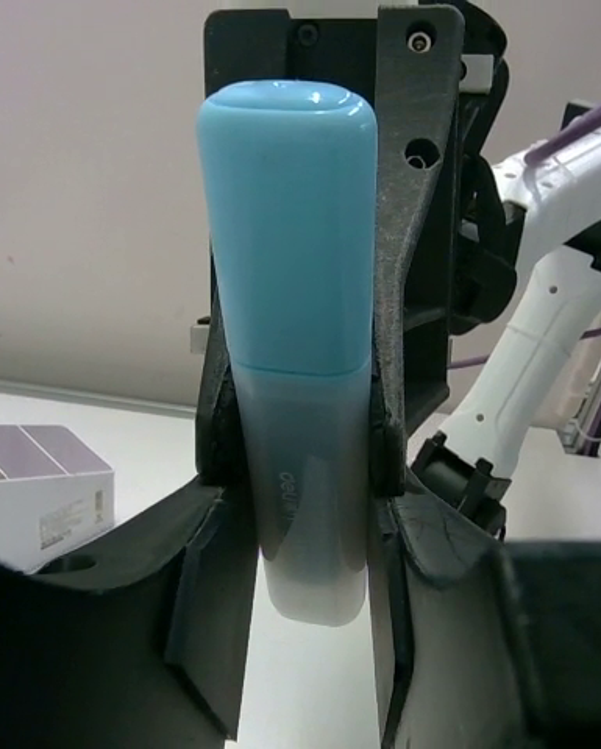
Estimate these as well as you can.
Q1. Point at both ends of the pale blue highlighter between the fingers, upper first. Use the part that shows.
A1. [284, 80] and [317, 626]

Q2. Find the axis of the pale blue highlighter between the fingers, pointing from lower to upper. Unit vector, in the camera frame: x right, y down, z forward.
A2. x=-0.05, y=-0.84, z=-0.55

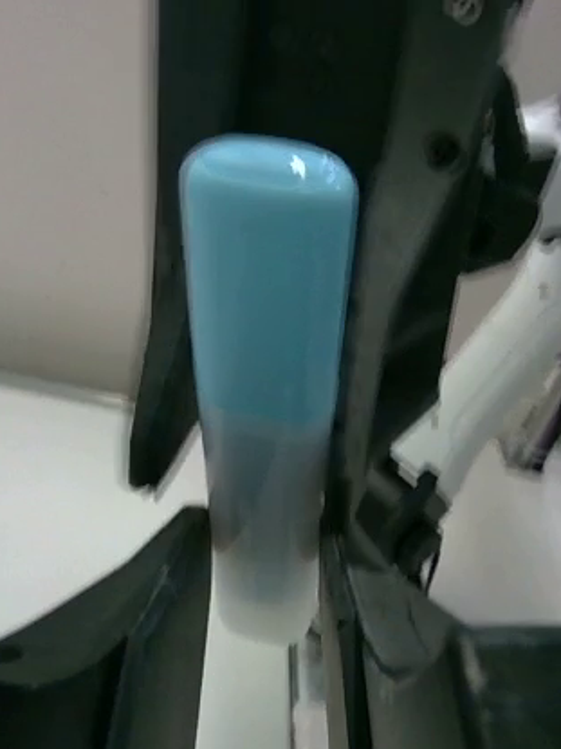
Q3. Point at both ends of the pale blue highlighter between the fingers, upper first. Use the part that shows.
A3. [269, 136] and [264, 643]

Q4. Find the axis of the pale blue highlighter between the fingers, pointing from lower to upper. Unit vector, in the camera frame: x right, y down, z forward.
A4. x=0.02, y=-0.80, z=-0.60

